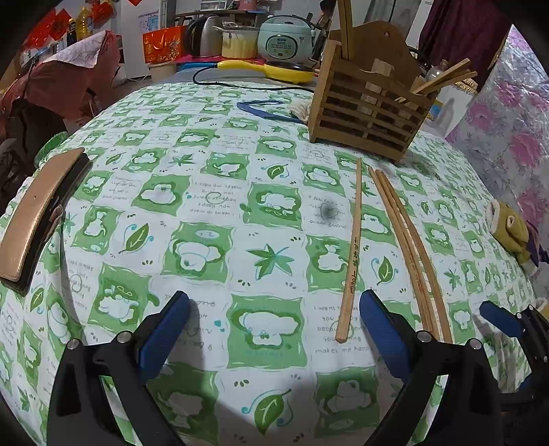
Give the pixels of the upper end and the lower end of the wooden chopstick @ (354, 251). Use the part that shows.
(359, 158) and (339, 343)
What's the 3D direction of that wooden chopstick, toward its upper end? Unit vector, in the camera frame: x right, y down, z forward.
(0.32, -0.70, 0.64)
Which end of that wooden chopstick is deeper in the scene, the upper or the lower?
The upper end
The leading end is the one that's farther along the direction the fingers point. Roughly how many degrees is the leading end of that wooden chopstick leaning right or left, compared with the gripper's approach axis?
22 degrees right
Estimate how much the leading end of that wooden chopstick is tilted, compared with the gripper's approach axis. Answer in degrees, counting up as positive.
35
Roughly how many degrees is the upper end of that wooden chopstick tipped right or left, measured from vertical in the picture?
6 degrees right
